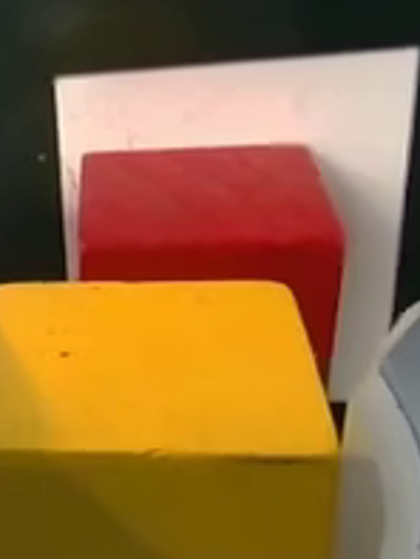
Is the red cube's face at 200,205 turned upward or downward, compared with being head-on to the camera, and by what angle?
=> 66° up
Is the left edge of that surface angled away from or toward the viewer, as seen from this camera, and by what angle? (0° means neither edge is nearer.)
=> 4° toward
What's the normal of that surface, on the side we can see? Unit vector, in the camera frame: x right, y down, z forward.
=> x=0.04, y=-0.89, z=-0.46
